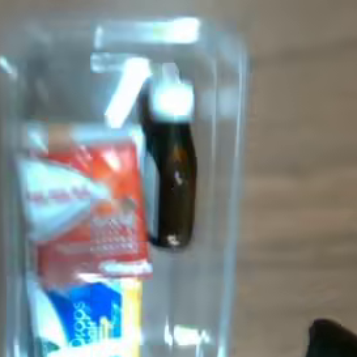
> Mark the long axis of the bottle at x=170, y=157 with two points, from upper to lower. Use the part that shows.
x=168, y=64 and x=172, y=249
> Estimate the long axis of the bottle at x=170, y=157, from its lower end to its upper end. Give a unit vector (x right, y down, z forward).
(-0.02, -1.00, 0.01)
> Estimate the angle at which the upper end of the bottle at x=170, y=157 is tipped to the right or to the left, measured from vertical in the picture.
left by 1°
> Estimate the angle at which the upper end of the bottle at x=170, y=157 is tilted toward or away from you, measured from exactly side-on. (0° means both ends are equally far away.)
away by 4°
